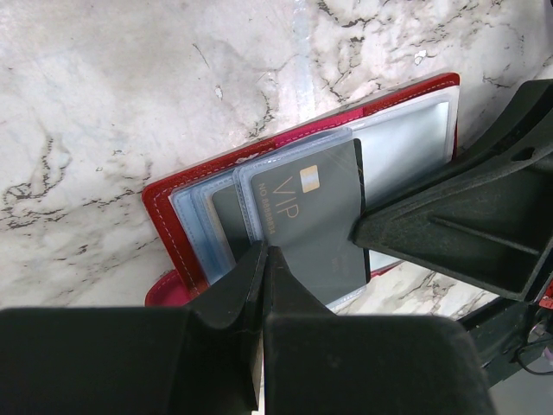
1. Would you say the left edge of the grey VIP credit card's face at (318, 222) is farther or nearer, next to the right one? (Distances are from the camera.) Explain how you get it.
Normal (right, down, forward): [0.39, 0.37, -0.84]
Result: Nearer
